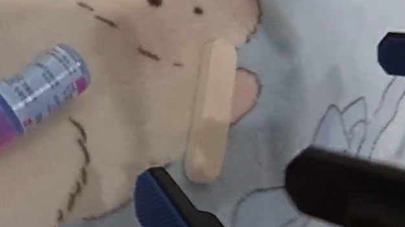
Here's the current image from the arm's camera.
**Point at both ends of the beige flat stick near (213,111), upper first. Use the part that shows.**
(224,39) and (197,182)

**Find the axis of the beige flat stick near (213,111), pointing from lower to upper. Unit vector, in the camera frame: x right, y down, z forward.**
[0.18, -0.95, 0.26]

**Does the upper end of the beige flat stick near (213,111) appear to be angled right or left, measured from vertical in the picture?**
right

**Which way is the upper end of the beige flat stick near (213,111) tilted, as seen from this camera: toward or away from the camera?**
away

